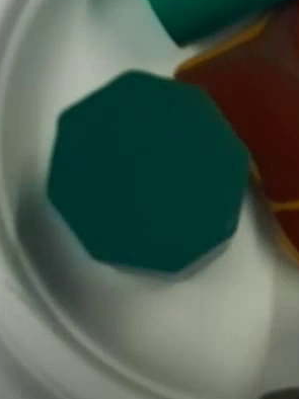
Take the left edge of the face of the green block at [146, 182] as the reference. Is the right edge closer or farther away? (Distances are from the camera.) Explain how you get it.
Normal (right, down, forward): (-0.14, -0.09, -0.99)
Result: Closer.
